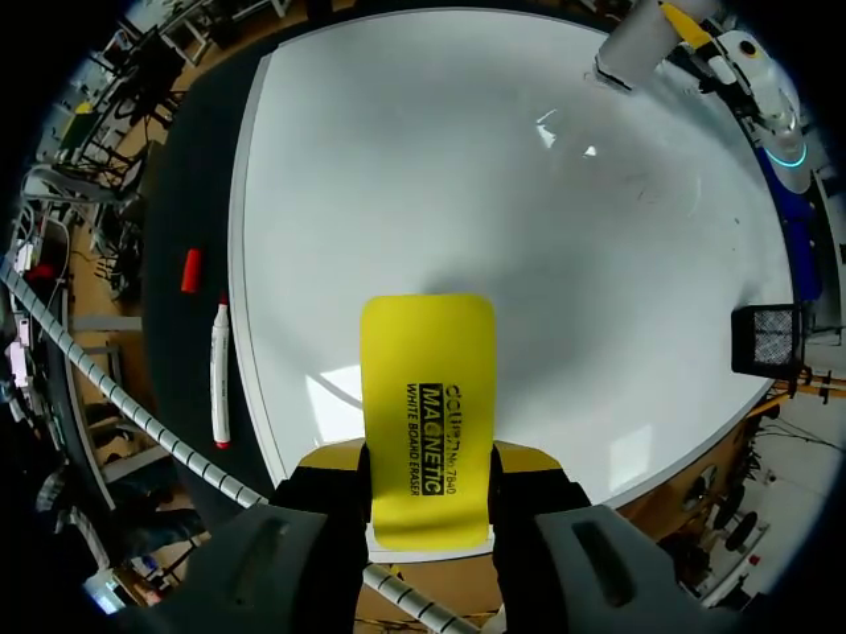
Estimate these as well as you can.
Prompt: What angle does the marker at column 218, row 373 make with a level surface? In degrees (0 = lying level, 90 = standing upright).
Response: 1 degree

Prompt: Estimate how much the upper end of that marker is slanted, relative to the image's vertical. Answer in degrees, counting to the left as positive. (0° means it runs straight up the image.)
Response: 0

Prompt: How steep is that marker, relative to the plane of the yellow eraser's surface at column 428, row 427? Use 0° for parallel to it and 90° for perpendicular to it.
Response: 5 degrees

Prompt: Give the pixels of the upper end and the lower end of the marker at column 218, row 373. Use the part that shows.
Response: column 224, row 297 and column 223, row 448

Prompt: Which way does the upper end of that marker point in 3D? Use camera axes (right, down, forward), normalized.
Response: x=0.12, y=-0.99, z=0.03

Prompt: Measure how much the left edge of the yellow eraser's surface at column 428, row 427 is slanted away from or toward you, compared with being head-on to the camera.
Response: 1 degree toward

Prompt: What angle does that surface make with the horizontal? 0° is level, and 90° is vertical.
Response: 6 degrees

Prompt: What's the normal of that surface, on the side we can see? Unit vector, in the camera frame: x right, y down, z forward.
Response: x=0.00, y=-0.13, z=-0.99

